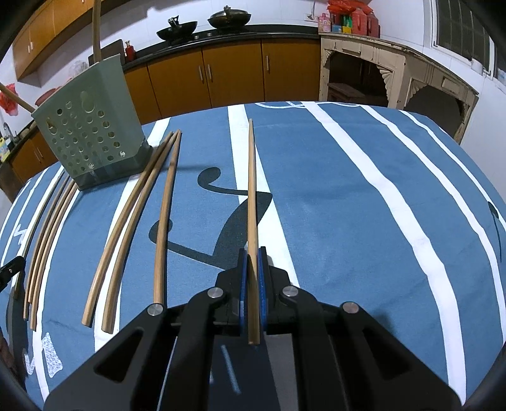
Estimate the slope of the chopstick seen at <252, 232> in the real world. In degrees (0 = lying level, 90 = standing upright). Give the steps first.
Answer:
Ends: upper <251, 119>; lower <253, 344>
Axis, lower to upper (right, down, forward): [-0.01, -0.74, 0.68]
Up: [-0.06, -0.64, -0.76]
Result: 2 degrees
